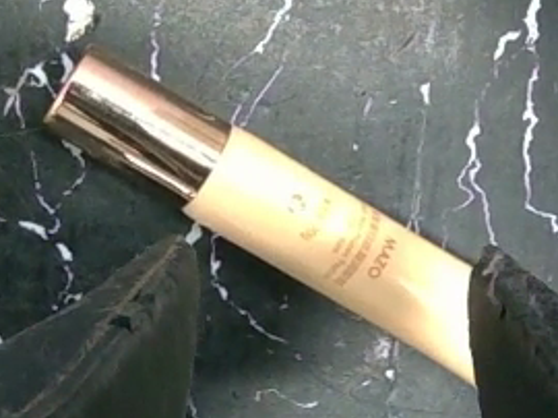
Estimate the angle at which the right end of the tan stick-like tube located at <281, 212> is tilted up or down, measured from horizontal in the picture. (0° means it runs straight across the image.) down by 32°
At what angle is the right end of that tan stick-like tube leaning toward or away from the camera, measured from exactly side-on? away from the camera by 15°
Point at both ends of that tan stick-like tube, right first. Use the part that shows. <494, 343> and <66, 79>
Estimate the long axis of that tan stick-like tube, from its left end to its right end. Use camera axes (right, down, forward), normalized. [0.83, 0.51, 0.23]
